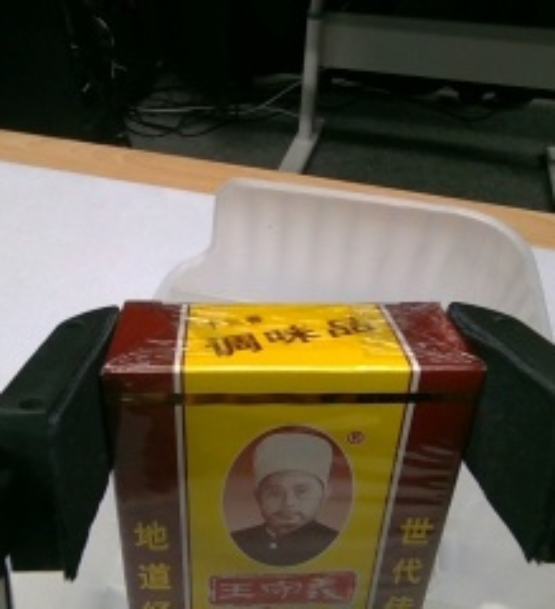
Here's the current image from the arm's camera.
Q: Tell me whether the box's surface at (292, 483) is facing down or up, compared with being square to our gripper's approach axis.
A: down
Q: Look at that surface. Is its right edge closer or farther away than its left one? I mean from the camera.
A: farther away
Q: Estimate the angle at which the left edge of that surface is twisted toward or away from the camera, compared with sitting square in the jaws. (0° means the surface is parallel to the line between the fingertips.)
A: toward the camera by 2°
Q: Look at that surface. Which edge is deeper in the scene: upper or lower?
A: the lower edge
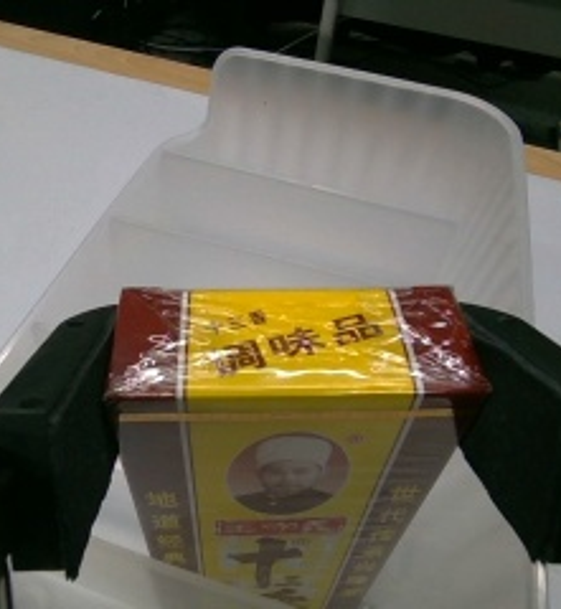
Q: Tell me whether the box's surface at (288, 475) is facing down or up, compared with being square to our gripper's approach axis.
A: down
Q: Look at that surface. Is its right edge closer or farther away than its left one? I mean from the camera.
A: farther away
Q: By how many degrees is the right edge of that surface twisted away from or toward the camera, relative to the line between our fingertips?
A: away from the camera by 1°
